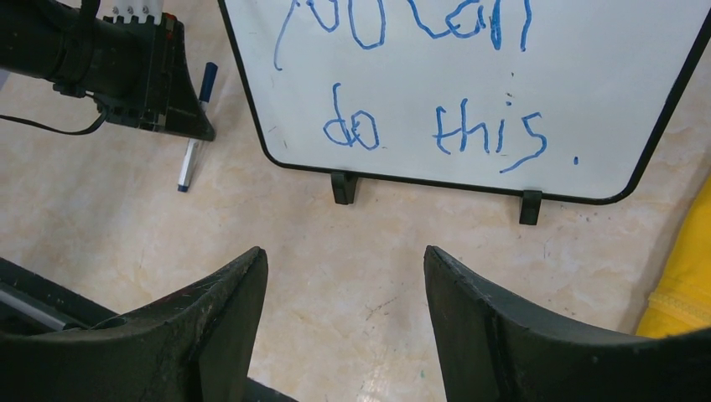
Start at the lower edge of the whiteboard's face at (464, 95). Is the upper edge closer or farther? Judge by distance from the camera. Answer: Closer
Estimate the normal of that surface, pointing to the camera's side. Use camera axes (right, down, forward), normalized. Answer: (-0.33, 0.62, -0.71)
